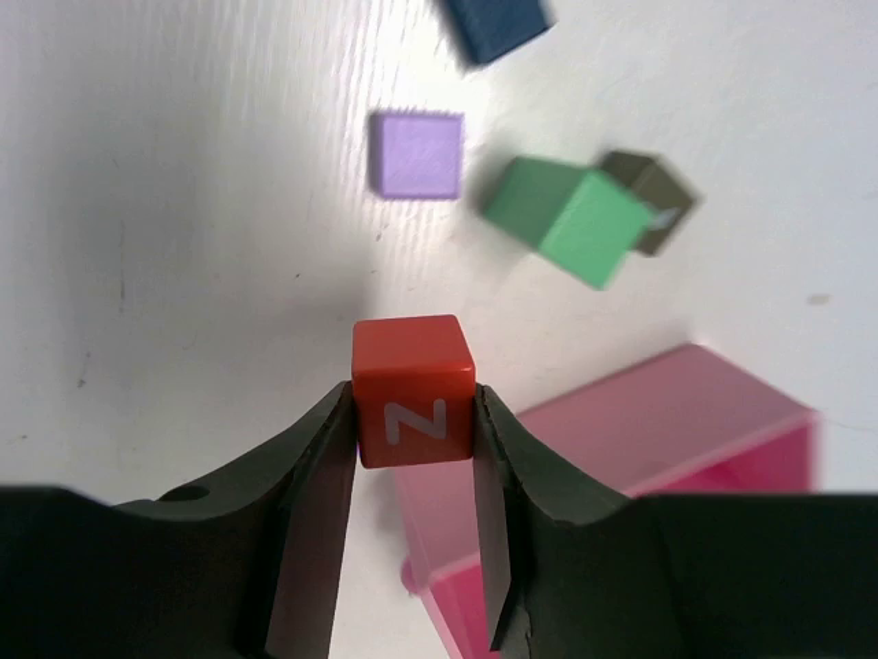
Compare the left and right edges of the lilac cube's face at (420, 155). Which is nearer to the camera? the left edge
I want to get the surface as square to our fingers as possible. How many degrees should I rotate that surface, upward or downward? turn it 30° downward
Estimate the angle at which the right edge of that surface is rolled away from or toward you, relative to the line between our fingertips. 14° away from me
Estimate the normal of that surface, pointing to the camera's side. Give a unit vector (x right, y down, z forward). (0.24, 0.33, -0.91)
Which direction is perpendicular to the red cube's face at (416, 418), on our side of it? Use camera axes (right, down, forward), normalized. (0.09, 0.41, -0.91)
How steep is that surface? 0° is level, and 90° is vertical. 8°
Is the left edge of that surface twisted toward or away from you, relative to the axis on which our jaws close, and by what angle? 6° toward me
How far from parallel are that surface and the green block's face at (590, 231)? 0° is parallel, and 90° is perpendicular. 8°
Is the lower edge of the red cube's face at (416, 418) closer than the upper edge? no
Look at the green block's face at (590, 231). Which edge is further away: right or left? the right edge
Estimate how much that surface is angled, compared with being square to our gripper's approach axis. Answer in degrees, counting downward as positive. -29
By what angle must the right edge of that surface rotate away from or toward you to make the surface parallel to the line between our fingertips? turn it 13° toward me
